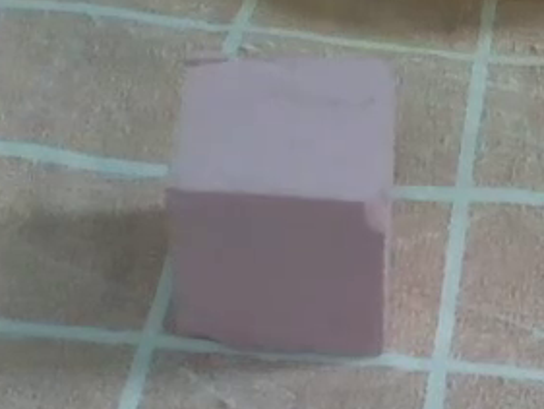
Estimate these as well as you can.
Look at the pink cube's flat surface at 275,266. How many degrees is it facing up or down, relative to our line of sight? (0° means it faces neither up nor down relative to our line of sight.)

44 degrees down

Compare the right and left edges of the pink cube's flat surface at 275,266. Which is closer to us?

right

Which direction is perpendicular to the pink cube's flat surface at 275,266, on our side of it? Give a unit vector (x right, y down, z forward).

[-0.13, 0.67, -0.73]

